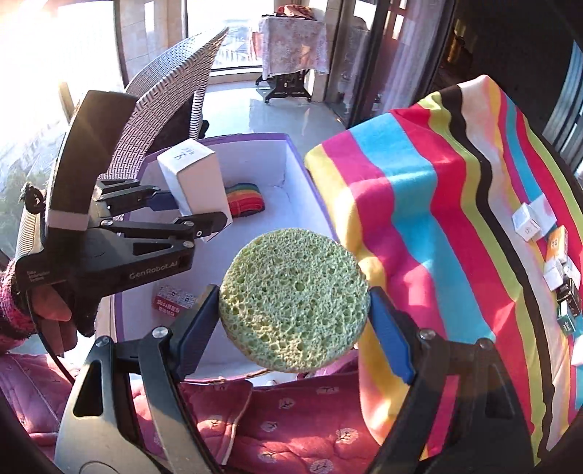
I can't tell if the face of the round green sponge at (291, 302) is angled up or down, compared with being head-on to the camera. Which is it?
Up.

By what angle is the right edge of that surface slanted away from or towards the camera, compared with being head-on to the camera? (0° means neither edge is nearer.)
0°.

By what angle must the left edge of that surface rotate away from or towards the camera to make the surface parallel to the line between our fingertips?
0°.

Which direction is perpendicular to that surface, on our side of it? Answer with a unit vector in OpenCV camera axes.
(0.00, -0.52, -0.86)

